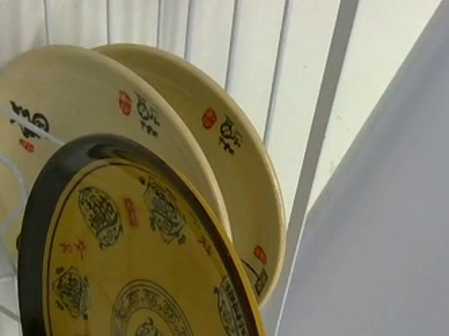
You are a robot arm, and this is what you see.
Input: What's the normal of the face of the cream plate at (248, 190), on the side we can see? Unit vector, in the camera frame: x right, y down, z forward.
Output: (-0.47, 0.24, -0.85)
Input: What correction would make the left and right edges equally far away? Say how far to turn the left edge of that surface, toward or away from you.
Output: turn it 27 degrees toward me
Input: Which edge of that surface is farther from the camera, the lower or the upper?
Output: the lower edge
